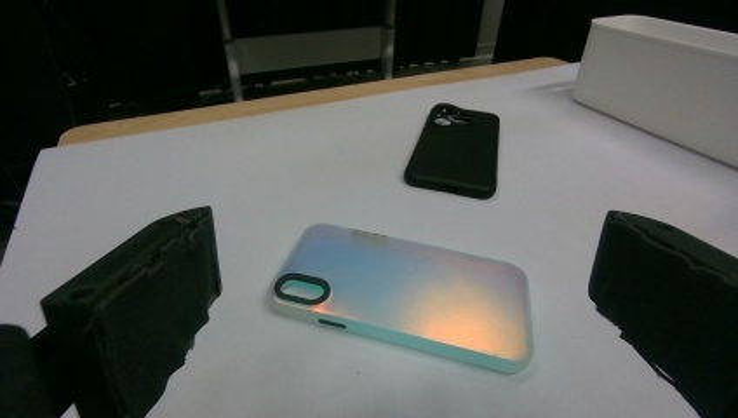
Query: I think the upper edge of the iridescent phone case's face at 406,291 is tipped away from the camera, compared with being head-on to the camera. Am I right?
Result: Yes.
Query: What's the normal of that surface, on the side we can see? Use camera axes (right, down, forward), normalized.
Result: [0.05, -0.80, -0.60]
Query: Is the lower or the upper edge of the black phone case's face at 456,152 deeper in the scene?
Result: Upper.
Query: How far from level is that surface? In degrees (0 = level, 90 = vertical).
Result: 1 deg.
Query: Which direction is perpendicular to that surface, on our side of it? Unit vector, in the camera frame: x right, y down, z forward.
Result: [0.04, -0.79, -0.62]
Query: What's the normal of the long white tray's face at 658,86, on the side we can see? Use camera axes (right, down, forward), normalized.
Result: [-0.88, 0.31, -0.35]
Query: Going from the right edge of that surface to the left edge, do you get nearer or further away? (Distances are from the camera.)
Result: Further away.
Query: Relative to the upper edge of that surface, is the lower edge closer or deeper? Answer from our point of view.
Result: Deeper.
